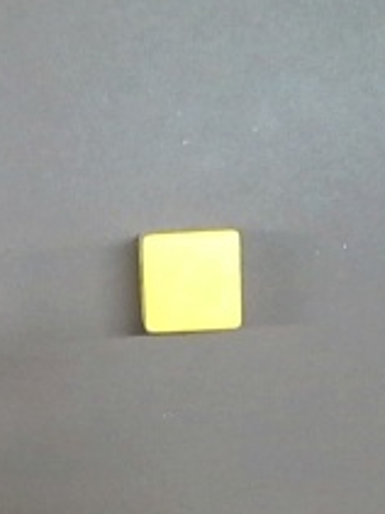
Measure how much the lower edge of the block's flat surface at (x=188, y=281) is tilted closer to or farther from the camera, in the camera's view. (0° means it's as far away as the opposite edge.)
2° farther from the camera
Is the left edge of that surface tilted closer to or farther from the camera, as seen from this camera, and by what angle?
1° farther from the camera
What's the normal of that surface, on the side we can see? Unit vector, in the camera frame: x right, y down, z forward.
x=-0.01, y=0.00, z=-1.00
